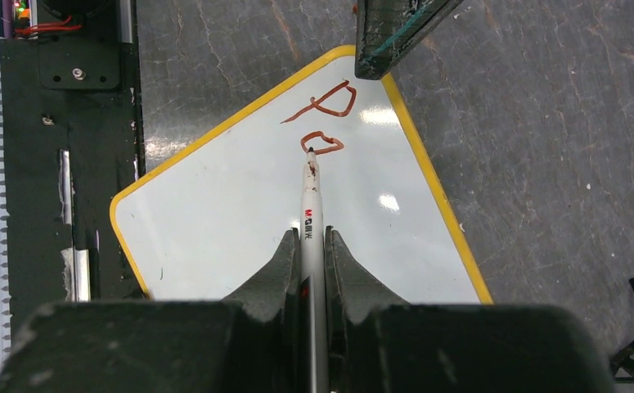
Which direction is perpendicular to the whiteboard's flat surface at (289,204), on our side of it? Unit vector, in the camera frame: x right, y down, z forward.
x=-0.41, y=0.24, z=-0.88

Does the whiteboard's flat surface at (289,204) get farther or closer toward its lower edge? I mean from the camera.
farther

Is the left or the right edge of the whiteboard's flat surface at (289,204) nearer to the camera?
right

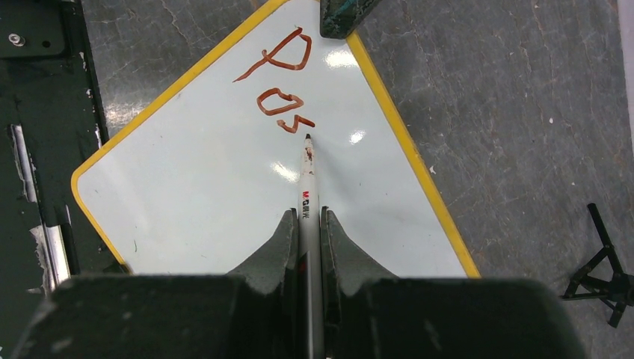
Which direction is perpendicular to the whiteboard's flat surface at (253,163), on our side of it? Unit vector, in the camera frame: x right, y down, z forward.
x=-0.34, y=0.37, z=-0.87

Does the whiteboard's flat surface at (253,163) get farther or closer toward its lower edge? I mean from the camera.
farther

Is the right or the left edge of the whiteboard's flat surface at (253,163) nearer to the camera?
right

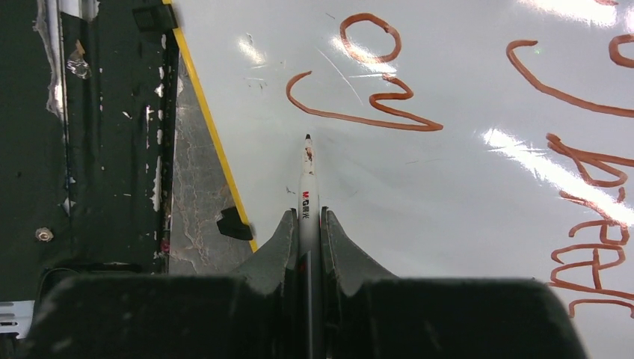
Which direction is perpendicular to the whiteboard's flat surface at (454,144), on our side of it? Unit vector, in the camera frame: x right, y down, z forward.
x=-0.38, y=0.47, z=-0.80

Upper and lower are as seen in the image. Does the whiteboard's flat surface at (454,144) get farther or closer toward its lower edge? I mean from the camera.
farther

